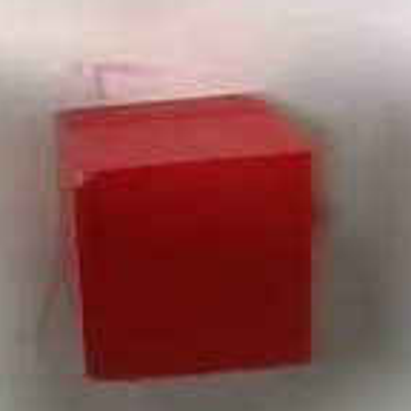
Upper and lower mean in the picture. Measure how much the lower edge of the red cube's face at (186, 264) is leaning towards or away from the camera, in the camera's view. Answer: Away by 23 degrees
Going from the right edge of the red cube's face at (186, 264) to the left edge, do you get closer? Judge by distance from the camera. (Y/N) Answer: Y
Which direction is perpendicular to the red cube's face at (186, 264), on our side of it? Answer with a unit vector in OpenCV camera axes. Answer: [0.21, 0.34, -0.92]
